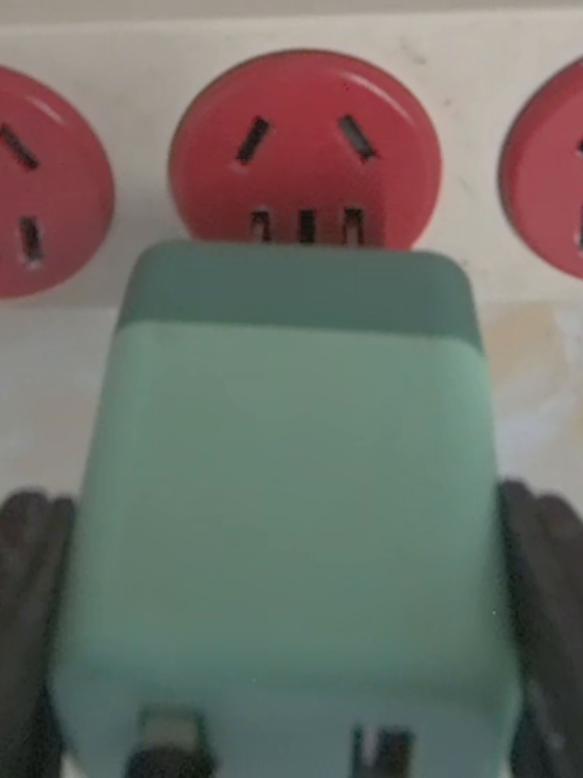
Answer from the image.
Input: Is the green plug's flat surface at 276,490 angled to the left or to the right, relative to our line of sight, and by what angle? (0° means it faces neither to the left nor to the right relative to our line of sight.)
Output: right by 3 degrees
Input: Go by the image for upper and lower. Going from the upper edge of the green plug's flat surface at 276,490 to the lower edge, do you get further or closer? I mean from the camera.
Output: closer
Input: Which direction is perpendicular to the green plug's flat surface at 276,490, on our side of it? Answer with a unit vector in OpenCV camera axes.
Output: (0.07, -0.52, -0.85)
